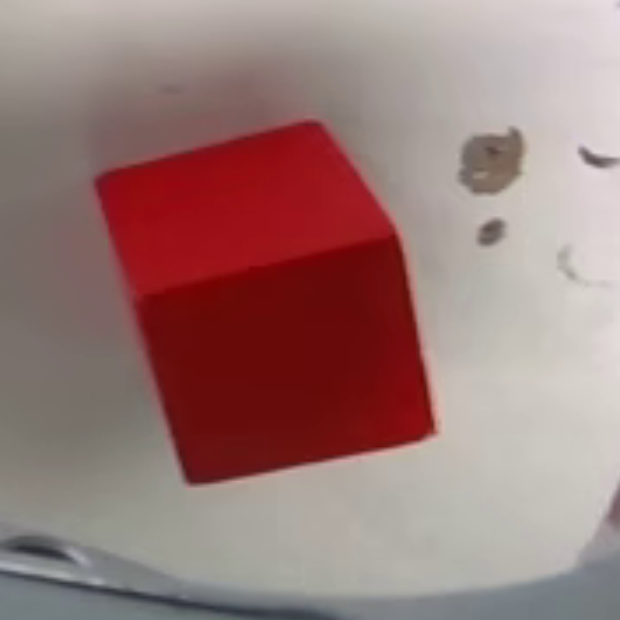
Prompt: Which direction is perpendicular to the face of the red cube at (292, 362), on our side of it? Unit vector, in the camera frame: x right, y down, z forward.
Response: x=0.29, y=0.51, z=-0.81

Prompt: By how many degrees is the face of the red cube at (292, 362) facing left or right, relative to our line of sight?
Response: 19° right

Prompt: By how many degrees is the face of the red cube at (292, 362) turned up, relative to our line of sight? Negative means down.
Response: -34

